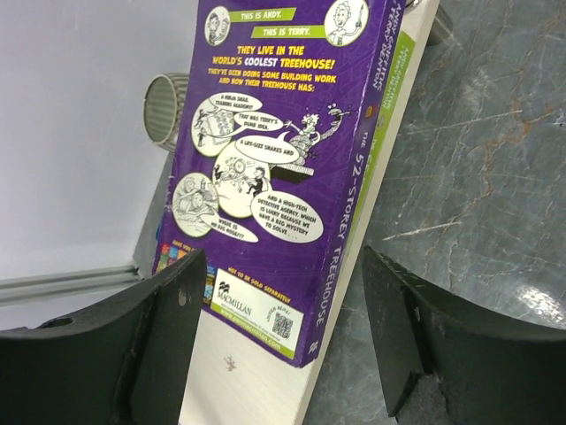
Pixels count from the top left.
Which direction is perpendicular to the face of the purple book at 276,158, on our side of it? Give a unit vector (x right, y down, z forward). (-0.57, 0.03, -0.82)
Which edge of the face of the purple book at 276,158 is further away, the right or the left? left
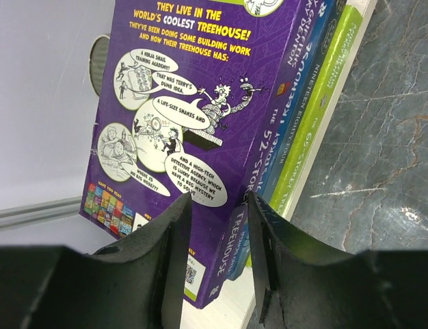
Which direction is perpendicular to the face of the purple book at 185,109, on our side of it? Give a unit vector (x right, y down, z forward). (-0.51, 0.11, -0.85)
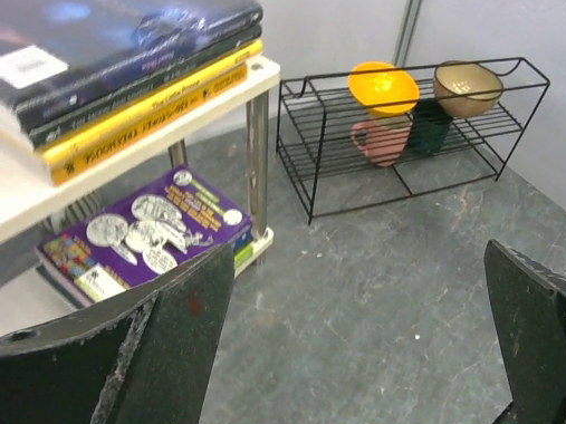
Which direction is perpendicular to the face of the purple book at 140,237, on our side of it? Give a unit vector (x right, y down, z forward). (0.10, -0.61, -0.79)
